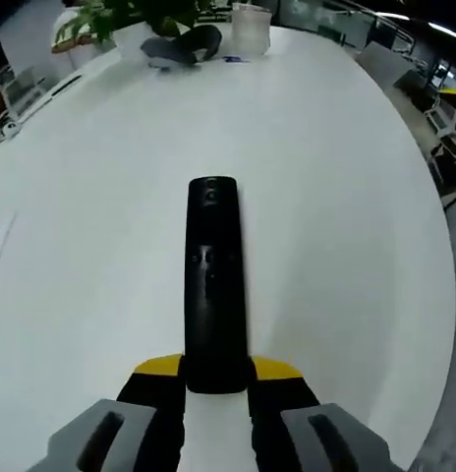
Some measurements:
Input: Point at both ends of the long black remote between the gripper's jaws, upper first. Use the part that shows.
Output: (215, 177) and (215, 393)
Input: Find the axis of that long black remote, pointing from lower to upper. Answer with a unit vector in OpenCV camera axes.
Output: (-0.02, -0.92, 0.39)
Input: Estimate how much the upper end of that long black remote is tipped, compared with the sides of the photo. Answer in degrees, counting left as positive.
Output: 0
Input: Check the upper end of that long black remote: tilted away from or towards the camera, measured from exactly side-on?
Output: away
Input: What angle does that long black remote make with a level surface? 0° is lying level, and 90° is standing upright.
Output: 1°
